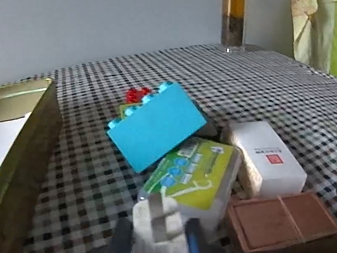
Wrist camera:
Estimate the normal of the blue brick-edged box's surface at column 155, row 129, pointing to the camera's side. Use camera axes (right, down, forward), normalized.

[0.11, -0.05, -0.99]

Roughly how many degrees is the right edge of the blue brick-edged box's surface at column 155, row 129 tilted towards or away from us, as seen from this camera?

4 degrees away

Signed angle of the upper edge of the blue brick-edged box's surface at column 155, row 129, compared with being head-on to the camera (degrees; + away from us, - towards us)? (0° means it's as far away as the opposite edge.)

2

